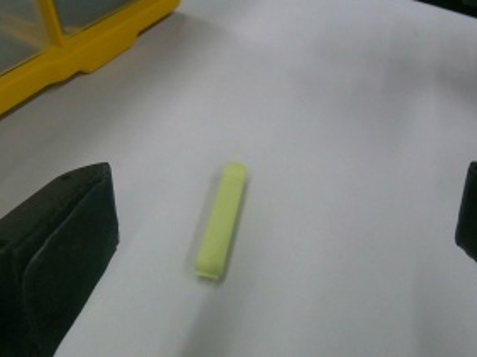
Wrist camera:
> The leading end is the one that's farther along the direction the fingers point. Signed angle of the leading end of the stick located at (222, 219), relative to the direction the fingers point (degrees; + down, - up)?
-29
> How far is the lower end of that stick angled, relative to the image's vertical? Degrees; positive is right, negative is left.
-15
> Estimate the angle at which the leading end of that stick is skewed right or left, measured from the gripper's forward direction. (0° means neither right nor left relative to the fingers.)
Right by 11 degrees.
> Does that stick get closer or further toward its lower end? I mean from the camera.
Closer.
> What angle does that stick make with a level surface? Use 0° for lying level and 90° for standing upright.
1 degree.
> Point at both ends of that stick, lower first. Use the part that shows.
(207, 278) and (237, 163)
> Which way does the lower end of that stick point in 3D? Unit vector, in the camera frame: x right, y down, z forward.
x=-0.19, y=0.76, z=-0.62
